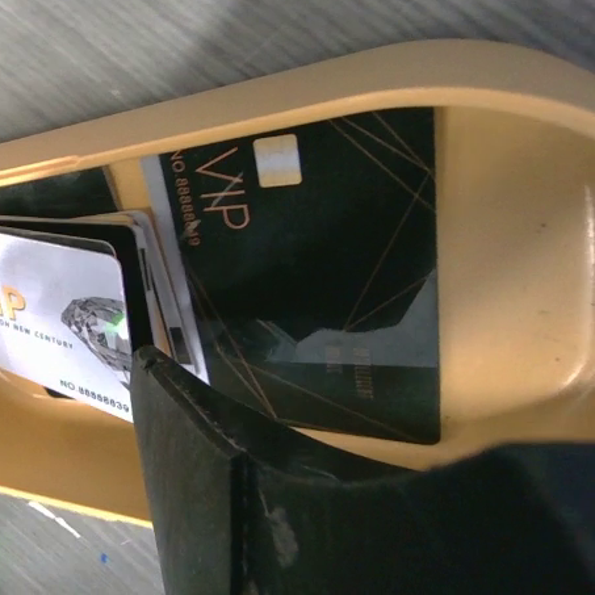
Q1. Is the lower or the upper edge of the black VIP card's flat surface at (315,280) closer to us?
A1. upper

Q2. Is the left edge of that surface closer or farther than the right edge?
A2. farther

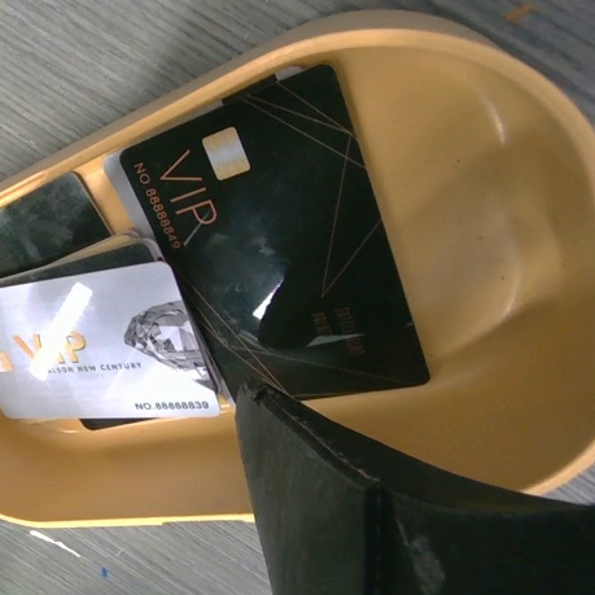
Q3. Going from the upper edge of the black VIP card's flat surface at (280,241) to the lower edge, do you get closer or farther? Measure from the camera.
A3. farther

